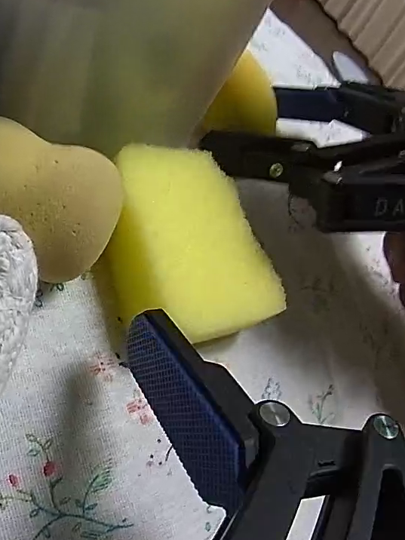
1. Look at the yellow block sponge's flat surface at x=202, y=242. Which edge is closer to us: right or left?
Left.
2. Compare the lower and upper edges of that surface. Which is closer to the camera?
Lower.
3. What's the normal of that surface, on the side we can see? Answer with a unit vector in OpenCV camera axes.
[0.62, -0.41, -0.66]
